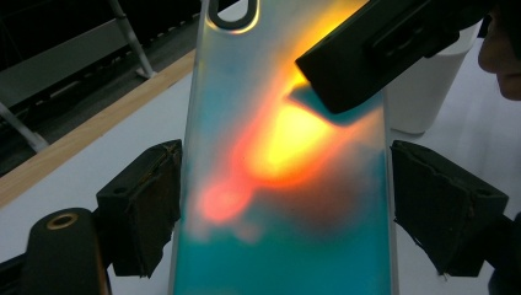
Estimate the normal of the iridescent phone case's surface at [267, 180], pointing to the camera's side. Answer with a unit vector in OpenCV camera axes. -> [-0.07, -0.19, -0.98]
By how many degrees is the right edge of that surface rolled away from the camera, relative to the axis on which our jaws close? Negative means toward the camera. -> -4
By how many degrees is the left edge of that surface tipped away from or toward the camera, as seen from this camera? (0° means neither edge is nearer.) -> 2 degrees away
